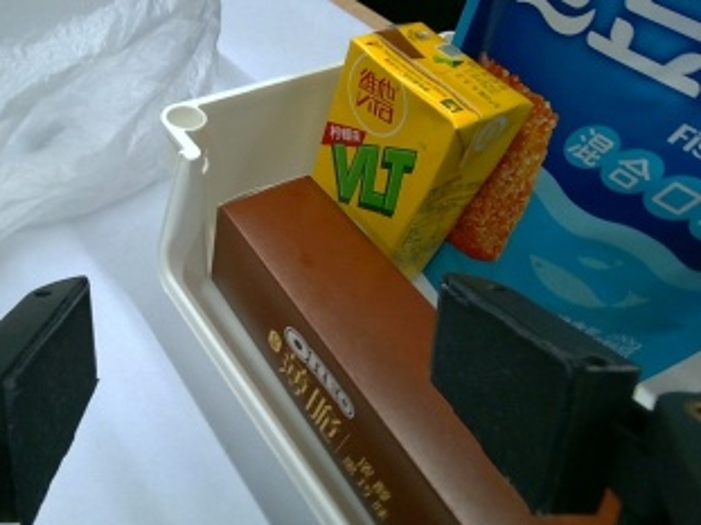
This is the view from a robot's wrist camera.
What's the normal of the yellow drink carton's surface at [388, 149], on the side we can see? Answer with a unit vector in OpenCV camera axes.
[-0.77, 0.34, -0.55]
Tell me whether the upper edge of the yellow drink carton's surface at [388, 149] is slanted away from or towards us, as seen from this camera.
towards us
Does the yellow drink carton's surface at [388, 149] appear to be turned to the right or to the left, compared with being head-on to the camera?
to the left
